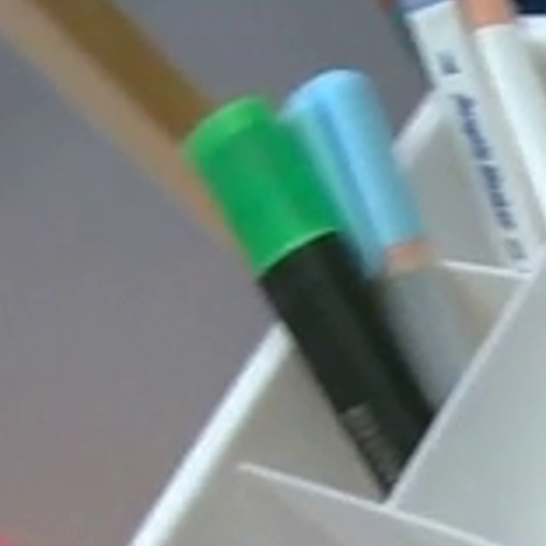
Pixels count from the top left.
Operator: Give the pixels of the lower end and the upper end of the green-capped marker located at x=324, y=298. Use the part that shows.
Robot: x=414, y=474 and x=225, y=104
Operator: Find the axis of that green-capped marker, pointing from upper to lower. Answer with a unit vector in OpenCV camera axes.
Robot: (0.41, 0.88, -0.24)
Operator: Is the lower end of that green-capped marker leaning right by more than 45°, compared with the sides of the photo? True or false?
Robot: False.
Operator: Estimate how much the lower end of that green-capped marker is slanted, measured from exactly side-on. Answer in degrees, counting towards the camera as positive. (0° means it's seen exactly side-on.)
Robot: 12
